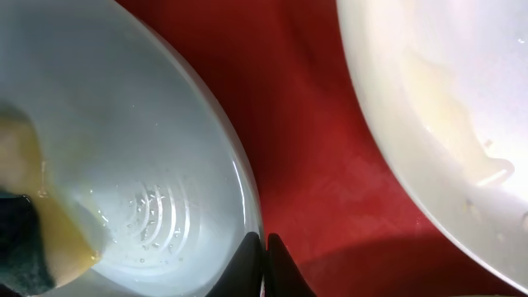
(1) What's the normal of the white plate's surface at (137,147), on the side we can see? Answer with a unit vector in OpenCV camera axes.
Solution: [-0.27, 0.36, -0.89]
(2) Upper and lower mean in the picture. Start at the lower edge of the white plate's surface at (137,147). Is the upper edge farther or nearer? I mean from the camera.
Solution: nearer
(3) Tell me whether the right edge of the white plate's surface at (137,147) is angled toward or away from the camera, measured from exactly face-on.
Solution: toward
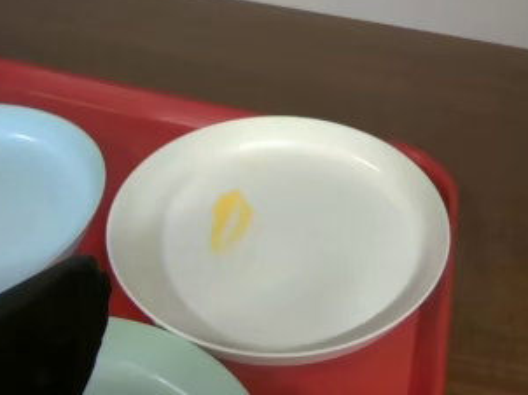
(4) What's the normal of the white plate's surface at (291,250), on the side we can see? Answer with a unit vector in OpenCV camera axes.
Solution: [0.02, -0.73, -0.68]
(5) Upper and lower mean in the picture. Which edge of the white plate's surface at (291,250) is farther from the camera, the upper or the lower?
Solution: upper
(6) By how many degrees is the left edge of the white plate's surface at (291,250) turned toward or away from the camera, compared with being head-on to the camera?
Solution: toward by 4 degrees
